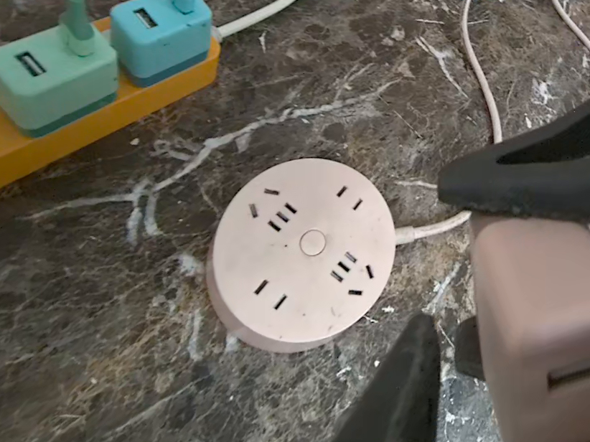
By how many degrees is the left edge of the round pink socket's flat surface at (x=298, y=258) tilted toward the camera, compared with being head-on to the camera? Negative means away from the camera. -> 12
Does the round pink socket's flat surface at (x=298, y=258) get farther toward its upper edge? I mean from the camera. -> Yes.
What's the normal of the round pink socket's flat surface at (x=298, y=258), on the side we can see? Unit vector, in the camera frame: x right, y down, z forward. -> (0.20, -0.31, -0.93)
